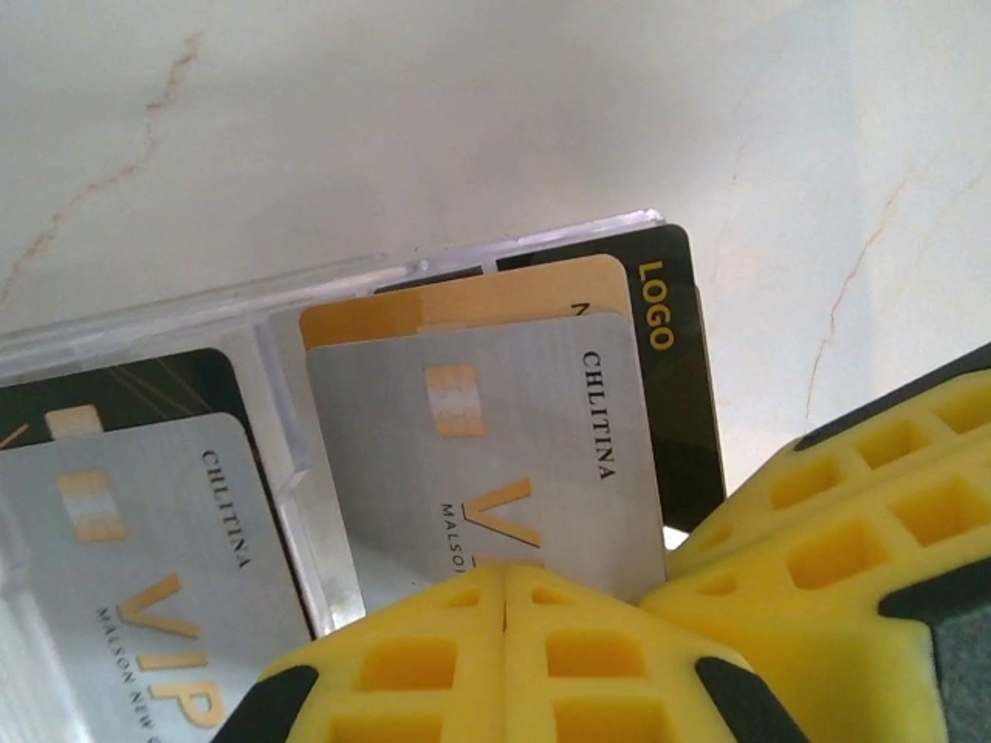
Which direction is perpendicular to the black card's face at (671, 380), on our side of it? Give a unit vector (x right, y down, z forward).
x=-0.09, y=0.28, z=-0.96
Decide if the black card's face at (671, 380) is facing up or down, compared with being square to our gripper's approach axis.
up
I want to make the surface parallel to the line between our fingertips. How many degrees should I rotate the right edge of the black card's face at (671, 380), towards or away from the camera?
turn it 5 deg away from the camera
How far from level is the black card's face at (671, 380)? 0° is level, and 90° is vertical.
43 deg
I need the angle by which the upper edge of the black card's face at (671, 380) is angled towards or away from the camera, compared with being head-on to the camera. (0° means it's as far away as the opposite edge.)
17 deg towards
